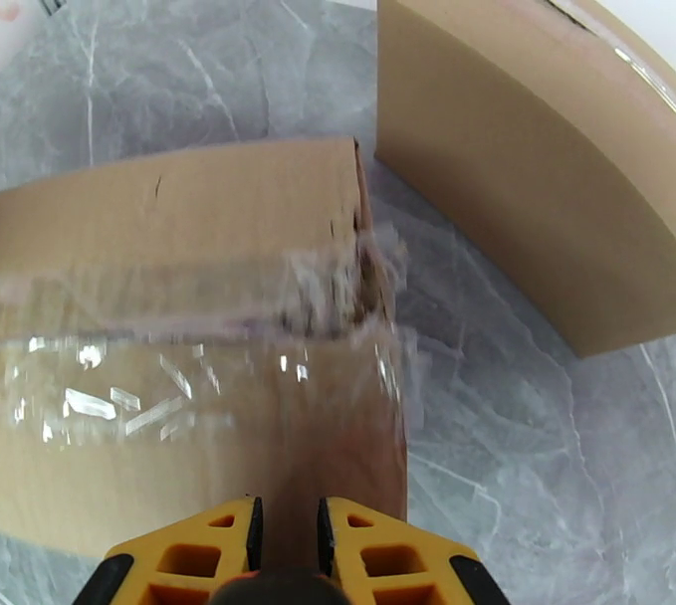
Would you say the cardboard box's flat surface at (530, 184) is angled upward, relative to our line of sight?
No.
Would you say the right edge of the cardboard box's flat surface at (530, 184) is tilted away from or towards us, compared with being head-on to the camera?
Towards.
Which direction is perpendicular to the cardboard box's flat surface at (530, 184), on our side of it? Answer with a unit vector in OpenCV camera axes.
[-0.71, 0.69, -0.13]
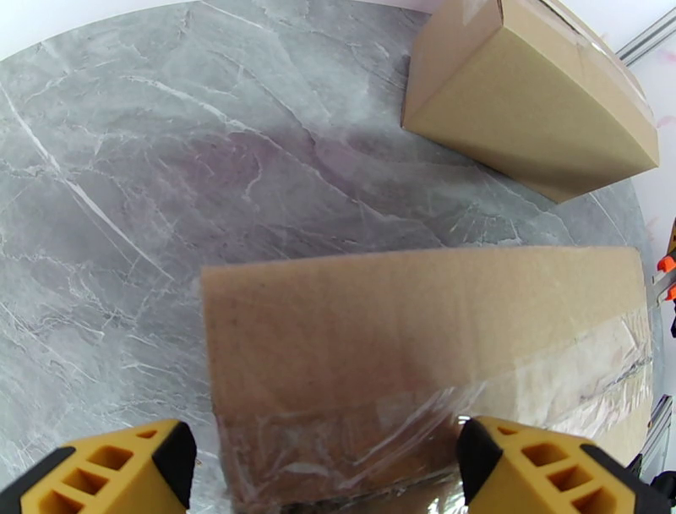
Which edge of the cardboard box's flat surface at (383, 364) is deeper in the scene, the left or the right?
Right.
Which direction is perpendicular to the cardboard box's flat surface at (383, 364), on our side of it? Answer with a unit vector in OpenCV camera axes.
[0.28, -0.22, -0.93]
